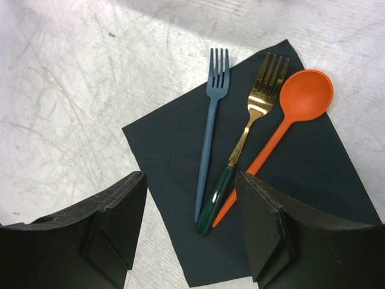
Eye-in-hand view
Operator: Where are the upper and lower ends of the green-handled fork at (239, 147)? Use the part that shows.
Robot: (281, 56) and (198, 234)
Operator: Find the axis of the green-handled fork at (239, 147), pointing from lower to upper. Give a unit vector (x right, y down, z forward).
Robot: (0.39, -0.90, -0.18)
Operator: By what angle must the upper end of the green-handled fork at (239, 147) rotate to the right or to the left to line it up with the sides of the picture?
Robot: turn it left by 25°
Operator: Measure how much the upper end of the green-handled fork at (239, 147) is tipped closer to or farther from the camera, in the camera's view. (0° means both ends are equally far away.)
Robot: closer by 8°
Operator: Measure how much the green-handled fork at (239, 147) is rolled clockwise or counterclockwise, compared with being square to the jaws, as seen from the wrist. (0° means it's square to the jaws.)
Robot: CW by 28°
